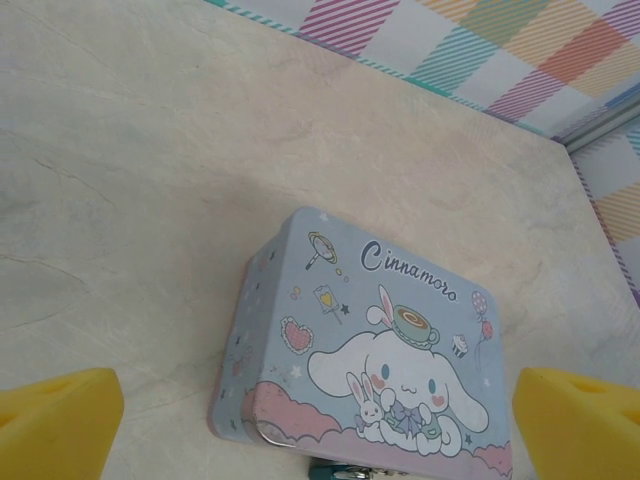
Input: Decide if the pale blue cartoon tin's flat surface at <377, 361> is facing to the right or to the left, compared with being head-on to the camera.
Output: right
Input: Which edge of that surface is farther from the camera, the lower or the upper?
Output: upper
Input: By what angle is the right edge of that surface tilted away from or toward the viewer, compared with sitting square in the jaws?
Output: away by 31 deg
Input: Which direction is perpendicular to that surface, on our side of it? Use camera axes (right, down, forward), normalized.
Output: x=0.52, y=-0.39, z=-0.76
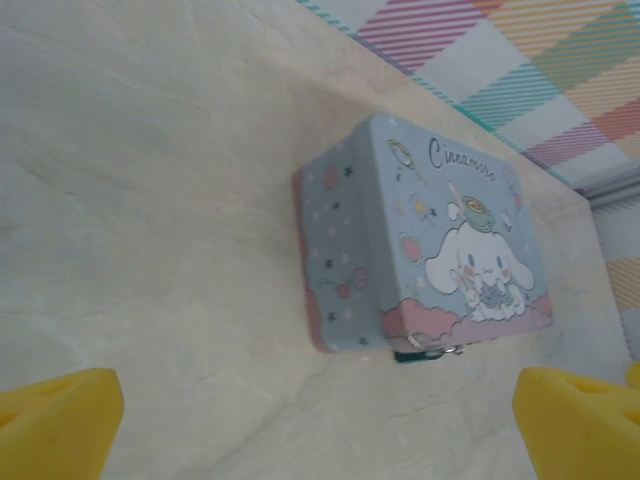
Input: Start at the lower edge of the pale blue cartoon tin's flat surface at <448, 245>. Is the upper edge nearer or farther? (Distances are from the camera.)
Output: farther
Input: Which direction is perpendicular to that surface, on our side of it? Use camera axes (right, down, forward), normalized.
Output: x=0.62, y=-0.27, z=-0.74
